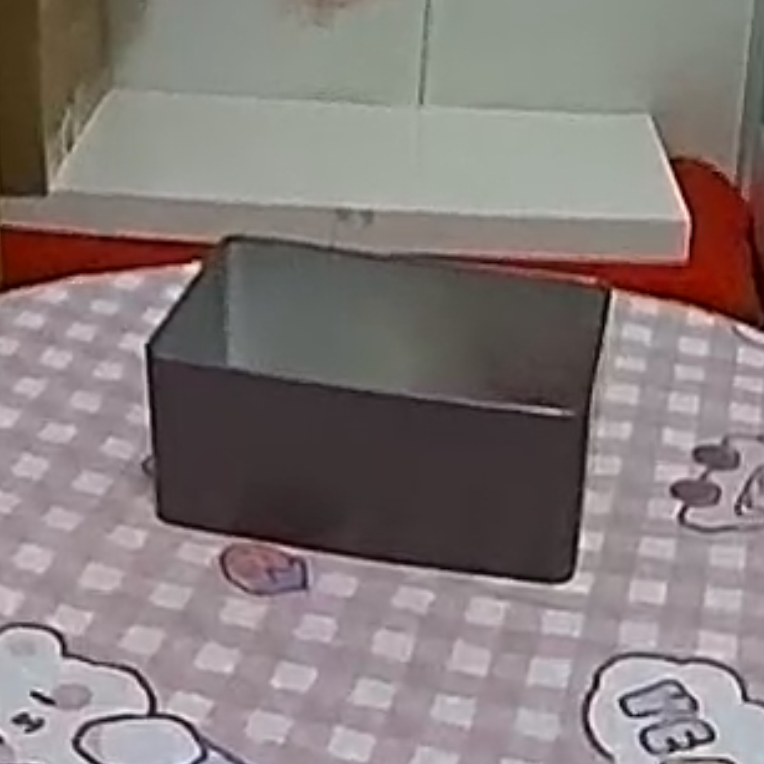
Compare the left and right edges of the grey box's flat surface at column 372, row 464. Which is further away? The left edge
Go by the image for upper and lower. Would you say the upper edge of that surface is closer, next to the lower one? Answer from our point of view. Yes
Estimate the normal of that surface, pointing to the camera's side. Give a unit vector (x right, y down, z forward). [-0.20, 0.49, -0.85]
